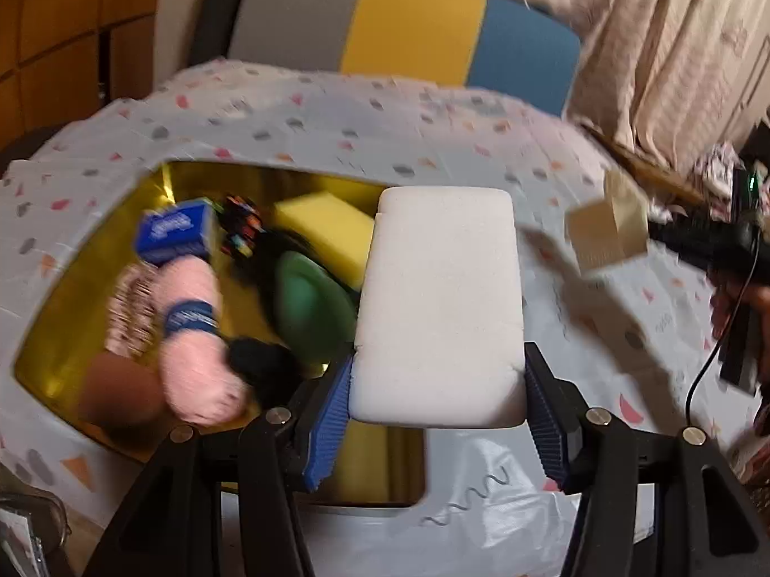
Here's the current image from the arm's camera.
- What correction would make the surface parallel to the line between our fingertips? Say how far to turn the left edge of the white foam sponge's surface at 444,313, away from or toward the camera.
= turn it 2° toward the camera
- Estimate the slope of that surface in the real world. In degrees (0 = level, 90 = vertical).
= 26°
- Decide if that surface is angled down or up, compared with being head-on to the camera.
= up
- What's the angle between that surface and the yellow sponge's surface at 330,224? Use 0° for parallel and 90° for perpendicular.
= 31°
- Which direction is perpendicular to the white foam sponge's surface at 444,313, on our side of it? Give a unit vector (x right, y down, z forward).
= (-0.15, -0.45, -0.88)
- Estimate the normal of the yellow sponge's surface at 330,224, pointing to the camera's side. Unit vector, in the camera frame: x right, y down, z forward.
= (0.24, -0.72, -0.64)
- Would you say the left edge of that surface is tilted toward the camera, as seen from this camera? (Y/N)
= Y
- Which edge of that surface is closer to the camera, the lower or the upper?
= lower
